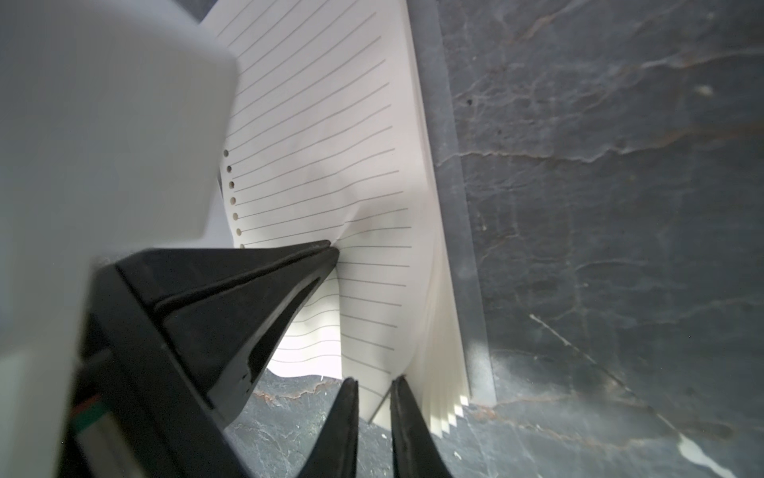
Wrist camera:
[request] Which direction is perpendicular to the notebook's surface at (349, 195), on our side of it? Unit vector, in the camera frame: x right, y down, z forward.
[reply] [-0.48, 0.17, -0.86]
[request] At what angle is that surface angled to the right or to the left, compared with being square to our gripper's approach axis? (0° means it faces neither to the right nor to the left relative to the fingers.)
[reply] Left by 31°
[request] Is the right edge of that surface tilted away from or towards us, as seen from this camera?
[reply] Towards
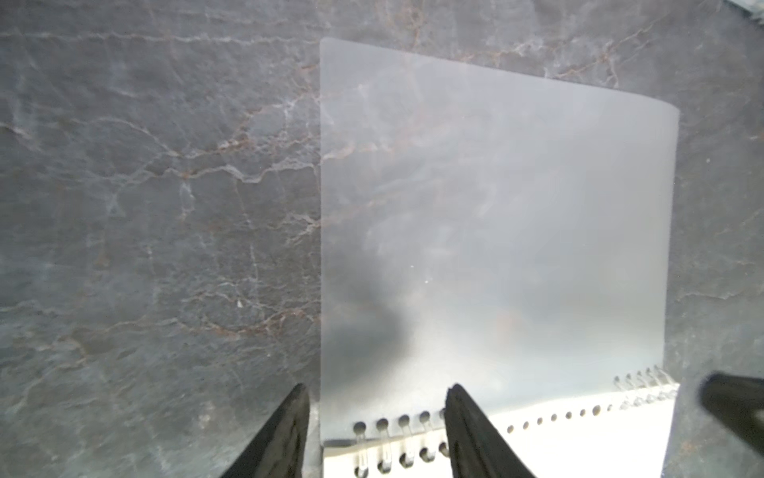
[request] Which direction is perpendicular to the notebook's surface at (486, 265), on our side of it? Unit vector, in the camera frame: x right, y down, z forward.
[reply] [0.28, 0.05, -0.96]
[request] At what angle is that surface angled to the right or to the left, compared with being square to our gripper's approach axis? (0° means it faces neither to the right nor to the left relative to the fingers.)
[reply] Right by 17°
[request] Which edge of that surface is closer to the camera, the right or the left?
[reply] Left
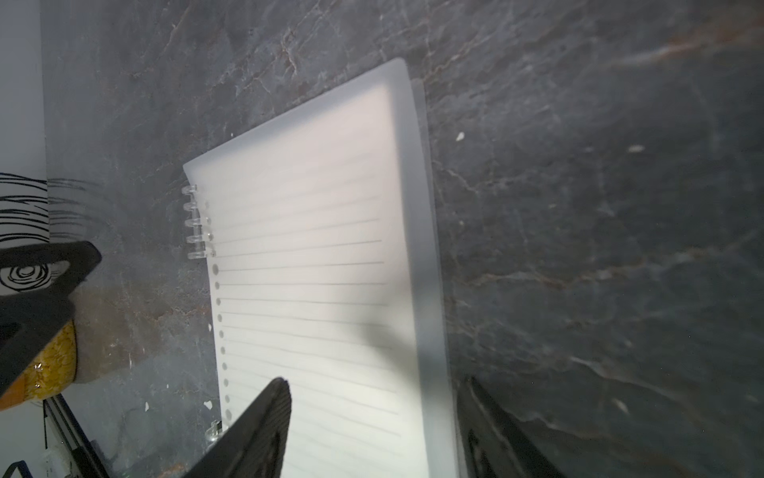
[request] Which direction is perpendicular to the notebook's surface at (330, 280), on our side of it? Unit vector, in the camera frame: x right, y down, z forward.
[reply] [-0.48, 0.06, -0.88]
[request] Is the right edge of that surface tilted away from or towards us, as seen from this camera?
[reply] Towards
